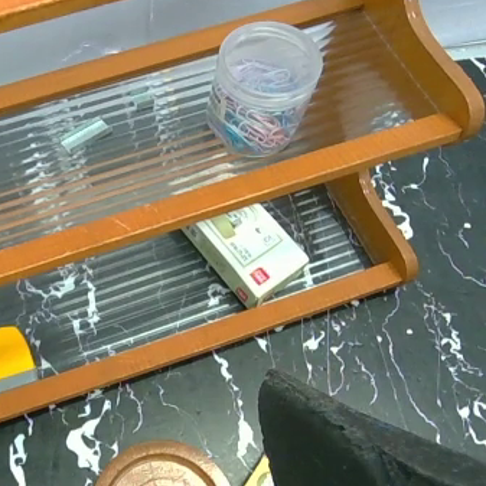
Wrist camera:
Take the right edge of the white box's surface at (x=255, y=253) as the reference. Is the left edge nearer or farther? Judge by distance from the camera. nearer
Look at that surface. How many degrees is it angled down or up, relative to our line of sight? 23 deg up
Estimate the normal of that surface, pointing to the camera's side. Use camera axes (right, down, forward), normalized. x=0.16, y=-0.39, z=-0.91
